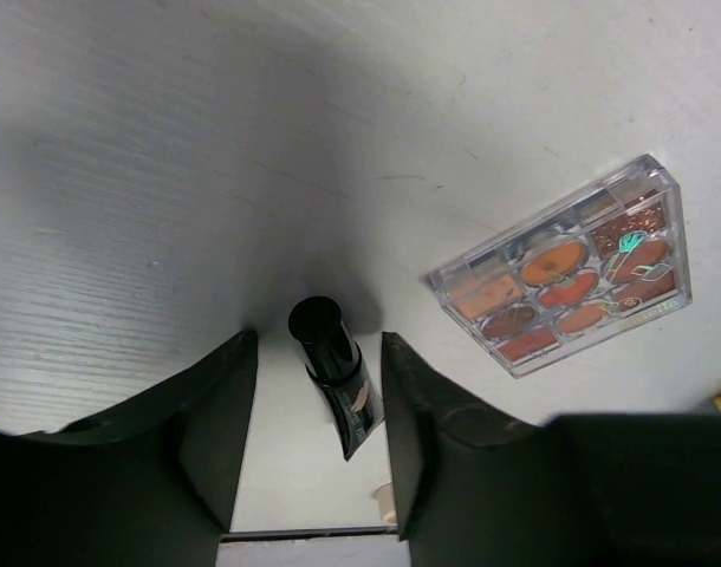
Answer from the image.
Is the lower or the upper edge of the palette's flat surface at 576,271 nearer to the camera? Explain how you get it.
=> Normal (right, down, forward): (0.19, 0.73, -0.66)
Result: the upper edge
